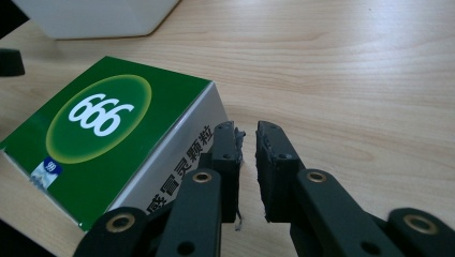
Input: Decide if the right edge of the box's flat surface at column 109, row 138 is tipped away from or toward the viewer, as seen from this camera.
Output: toward the viewer
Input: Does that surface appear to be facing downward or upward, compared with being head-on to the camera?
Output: upward
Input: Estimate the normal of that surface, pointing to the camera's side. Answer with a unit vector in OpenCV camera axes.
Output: [-0.22, -0.59, -0.78]
